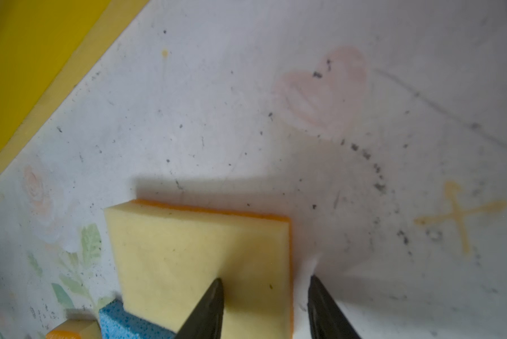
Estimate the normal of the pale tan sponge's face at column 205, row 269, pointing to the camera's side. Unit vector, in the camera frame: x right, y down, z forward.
[-0.42, 0.14, -0.90]

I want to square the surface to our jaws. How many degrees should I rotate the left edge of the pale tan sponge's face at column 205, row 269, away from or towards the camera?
turn it towards the camera by 21 deg

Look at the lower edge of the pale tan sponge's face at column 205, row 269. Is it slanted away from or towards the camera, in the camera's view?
away from the camera

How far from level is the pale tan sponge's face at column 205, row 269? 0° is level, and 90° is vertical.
2 deg

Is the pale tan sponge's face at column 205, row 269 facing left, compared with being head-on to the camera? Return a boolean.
true

